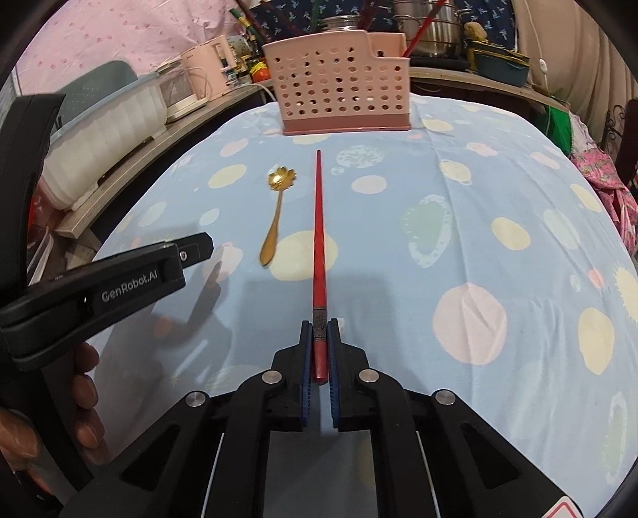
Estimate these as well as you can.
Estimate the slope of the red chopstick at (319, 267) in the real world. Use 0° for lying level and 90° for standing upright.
2°
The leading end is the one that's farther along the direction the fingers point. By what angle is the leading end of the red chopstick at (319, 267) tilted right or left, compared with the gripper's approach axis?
1° left
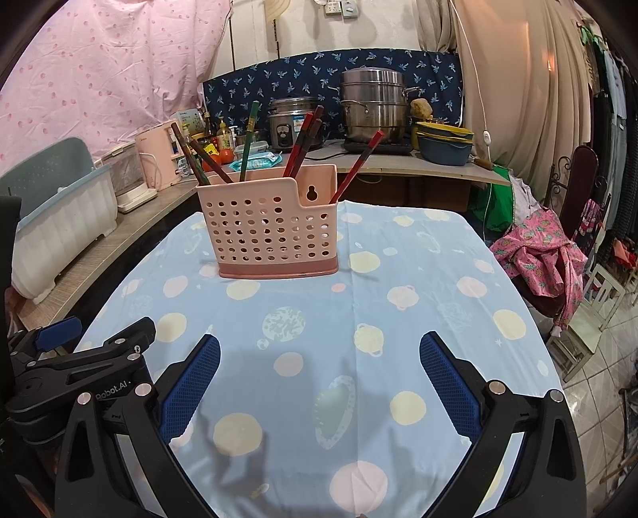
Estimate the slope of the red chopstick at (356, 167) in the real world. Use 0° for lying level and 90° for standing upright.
56°
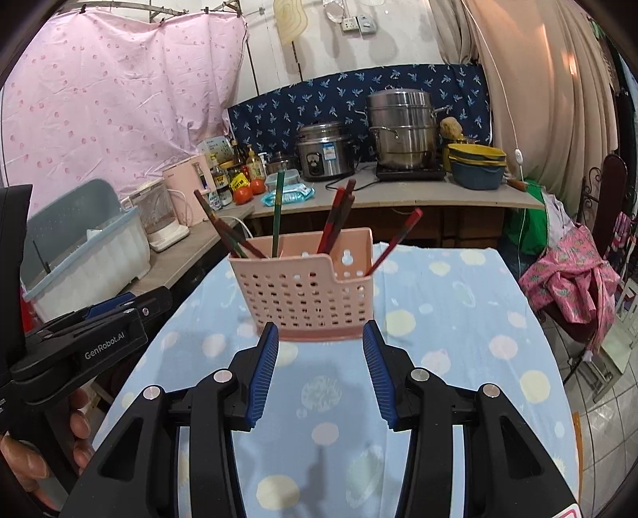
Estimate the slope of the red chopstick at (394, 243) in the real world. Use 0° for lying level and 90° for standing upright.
56°
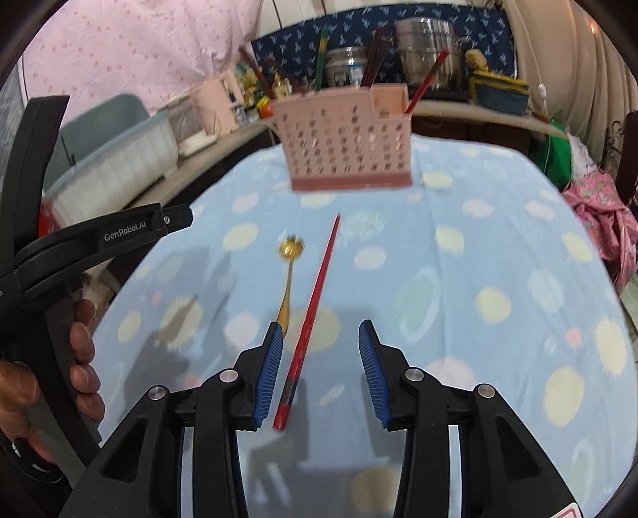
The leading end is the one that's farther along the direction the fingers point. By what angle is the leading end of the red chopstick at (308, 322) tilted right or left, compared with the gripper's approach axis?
14° right
